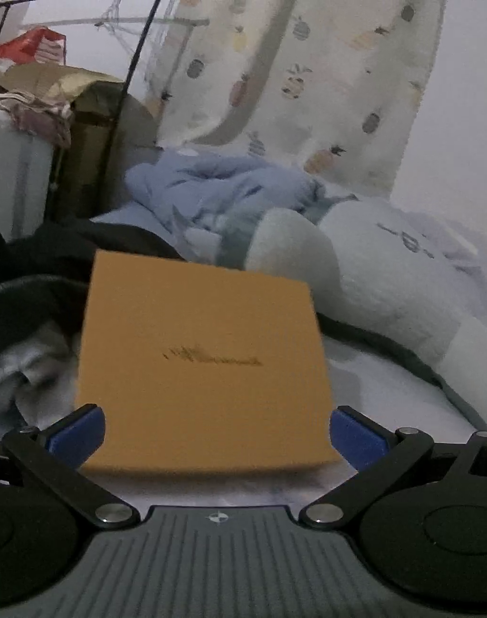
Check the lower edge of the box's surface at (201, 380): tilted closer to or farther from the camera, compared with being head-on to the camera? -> closer to the camera
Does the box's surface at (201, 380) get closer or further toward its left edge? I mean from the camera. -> closer
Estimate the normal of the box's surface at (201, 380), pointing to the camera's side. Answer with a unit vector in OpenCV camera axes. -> (0.37, -0.52, -0.77)
